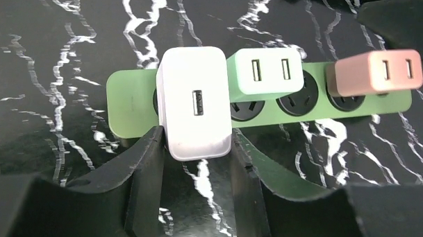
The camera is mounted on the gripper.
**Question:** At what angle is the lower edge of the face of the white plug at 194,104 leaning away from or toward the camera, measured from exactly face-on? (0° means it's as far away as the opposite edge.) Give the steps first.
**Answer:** Normal (right, down, forward): x=0.22, y=-0.01, z=-0.98
Result: 3 deg toward the camera.

